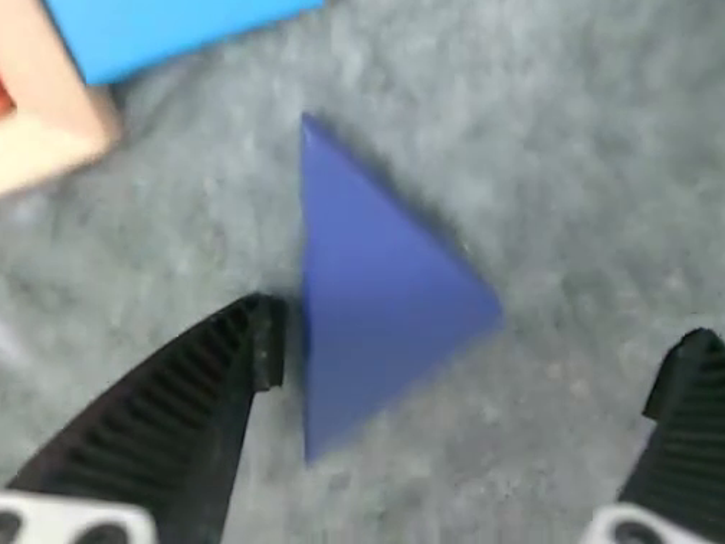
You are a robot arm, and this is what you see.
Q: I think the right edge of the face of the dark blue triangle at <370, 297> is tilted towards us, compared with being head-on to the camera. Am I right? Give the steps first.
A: Normal (right, down, forward): (0.13, 0.50, -0.86)
Result: Nope.
